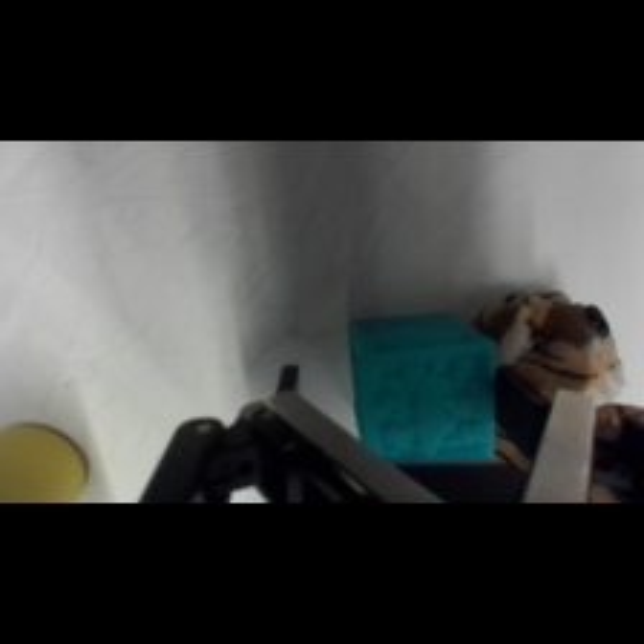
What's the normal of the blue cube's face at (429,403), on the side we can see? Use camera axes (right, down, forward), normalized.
(0.01, 0.19, -0.98)
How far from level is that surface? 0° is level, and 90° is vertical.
2 degrees
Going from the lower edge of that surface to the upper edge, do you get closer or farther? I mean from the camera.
Closer
